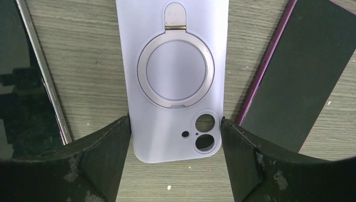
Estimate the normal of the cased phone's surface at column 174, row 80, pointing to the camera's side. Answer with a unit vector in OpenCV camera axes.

[0.11, 0.27, -0.96]

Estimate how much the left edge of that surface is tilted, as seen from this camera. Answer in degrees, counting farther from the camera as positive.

-5

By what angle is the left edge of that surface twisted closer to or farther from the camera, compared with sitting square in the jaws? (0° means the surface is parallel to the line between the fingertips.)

Closer by 7 degrees

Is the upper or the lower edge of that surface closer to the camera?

Upper

